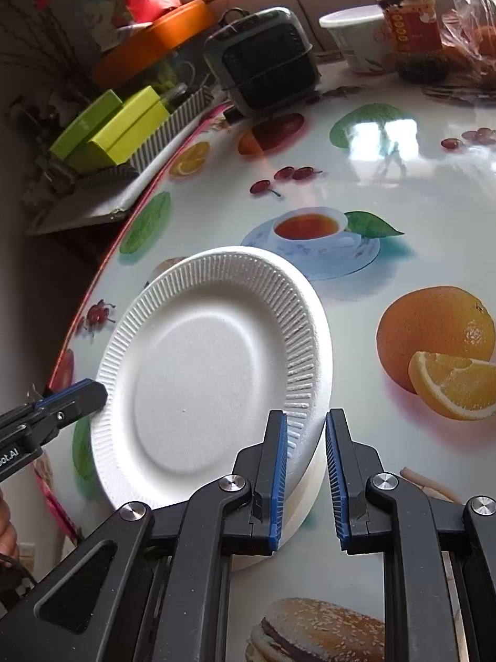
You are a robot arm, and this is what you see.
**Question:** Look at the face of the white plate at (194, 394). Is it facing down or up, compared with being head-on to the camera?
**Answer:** up

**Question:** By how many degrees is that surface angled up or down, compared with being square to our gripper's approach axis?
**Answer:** 38° up

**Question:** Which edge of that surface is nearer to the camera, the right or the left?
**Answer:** right

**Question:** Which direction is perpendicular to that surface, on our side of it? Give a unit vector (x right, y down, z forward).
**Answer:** (-0.51, -0.37, -0.78)

